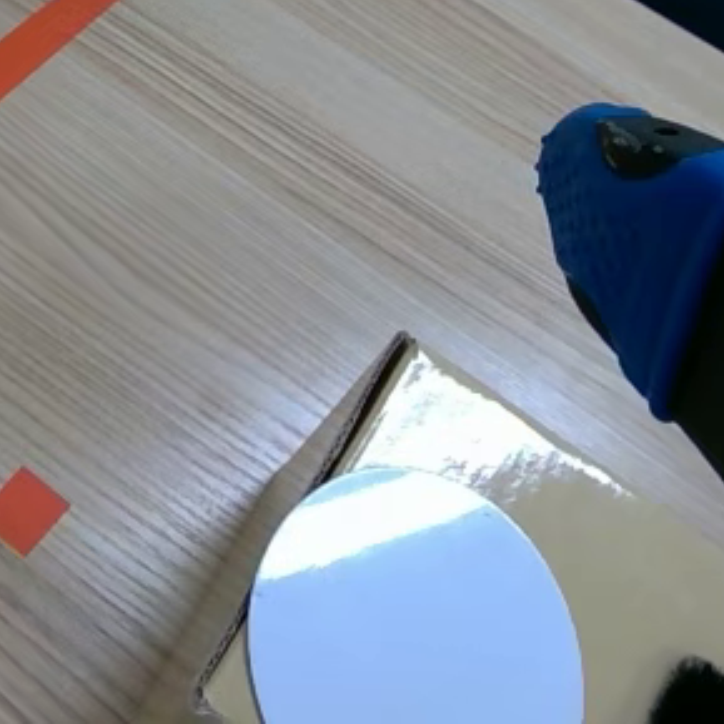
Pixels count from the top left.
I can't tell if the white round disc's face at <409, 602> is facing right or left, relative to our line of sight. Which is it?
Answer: Right
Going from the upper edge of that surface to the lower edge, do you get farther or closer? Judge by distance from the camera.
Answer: Closer
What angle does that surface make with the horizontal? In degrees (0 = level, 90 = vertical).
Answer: 2°
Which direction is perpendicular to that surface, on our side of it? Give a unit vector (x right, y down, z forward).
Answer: (0.31, -0.39, -0.87)
